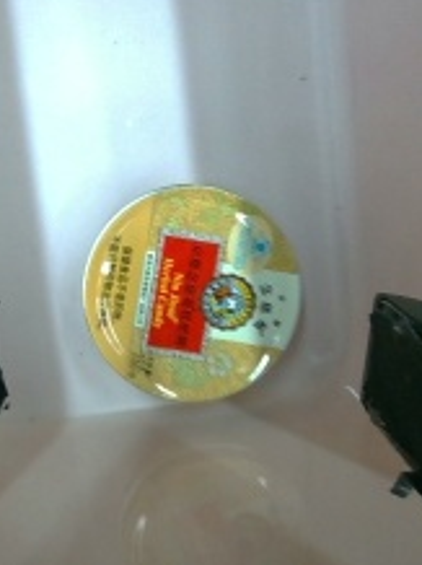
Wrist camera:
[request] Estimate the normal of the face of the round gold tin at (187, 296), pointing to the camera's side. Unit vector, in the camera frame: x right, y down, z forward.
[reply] (0.16, 0.07, -0.98)
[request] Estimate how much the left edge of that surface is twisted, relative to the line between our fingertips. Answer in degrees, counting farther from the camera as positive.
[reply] -1
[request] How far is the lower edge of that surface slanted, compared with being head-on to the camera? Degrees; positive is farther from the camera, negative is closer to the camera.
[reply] 6
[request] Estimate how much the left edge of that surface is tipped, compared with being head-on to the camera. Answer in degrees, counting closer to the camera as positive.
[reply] 7
